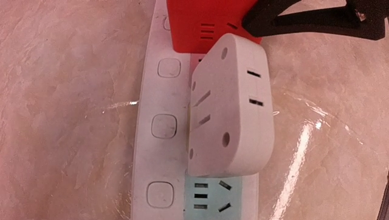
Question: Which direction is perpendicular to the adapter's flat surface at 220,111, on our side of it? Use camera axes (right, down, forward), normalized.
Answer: (-0.91, -0.17, -0.38)

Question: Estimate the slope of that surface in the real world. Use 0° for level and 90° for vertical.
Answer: 65°

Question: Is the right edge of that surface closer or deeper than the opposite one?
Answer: closer

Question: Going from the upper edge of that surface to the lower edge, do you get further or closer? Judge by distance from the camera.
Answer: closer

